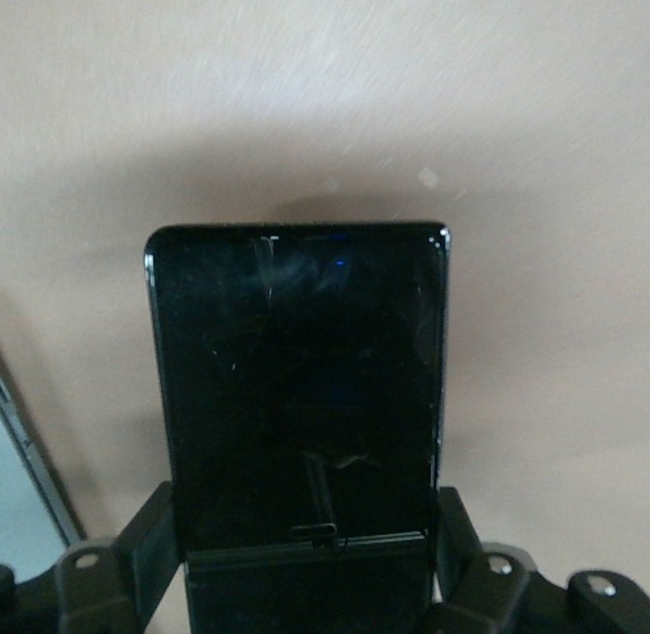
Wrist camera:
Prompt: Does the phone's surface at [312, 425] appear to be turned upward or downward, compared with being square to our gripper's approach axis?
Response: Down.

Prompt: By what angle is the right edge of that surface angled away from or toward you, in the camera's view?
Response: Toward by 2 deg.

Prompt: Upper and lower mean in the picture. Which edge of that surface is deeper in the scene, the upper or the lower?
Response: Lower.

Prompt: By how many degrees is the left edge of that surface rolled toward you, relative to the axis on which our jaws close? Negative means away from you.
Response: 1

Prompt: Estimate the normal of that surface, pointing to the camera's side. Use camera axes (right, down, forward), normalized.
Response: (-0.02, 0.28, -0.96)

